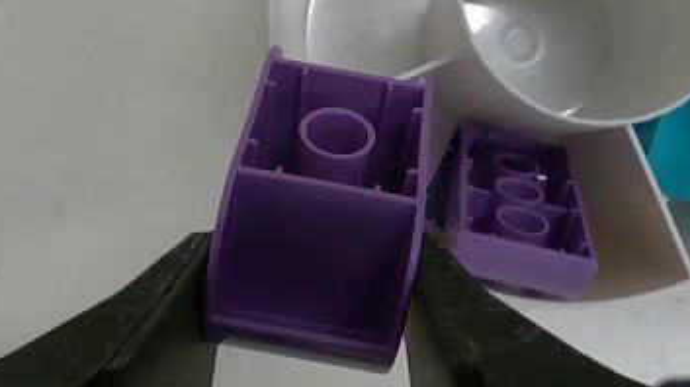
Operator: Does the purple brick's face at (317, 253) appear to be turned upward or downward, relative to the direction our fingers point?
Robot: Upward.
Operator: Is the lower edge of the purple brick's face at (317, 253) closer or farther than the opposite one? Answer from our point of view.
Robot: Farther.
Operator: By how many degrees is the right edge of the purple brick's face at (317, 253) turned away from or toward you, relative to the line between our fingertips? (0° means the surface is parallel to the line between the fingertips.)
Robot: 4° toward me.
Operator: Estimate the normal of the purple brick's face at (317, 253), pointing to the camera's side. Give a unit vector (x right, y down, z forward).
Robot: [-0.06, 0.35, -0.94]
